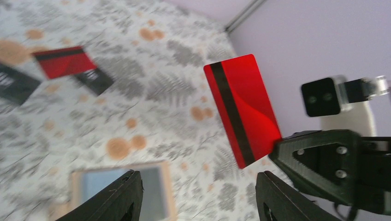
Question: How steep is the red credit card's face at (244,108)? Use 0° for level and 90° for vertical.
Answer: 29°

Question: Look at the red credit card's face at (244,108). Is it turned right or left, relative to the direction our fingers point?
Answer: right

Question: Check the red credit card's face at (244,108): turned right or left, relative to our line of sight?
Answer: right

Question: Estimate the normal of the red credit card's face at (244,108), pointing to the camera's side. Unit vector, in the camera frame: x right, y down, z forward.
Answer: [0.30, -0.11, -0.95]

